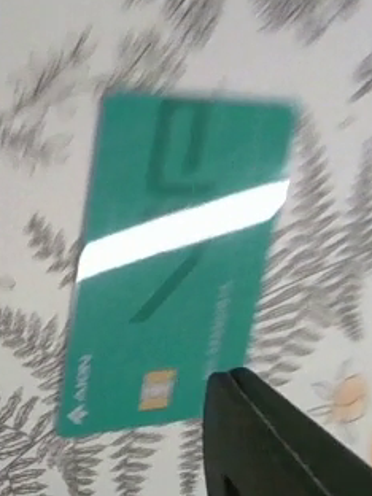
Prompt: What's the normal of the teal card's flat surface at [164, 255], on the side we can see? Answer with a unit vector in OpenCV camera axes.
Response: x=0.54, y=0.37, z=-0.75

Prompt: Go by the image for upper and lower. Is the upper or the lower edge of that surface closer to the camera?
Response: the upper edge

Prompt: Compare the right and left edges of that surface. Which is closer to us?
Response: the left edge

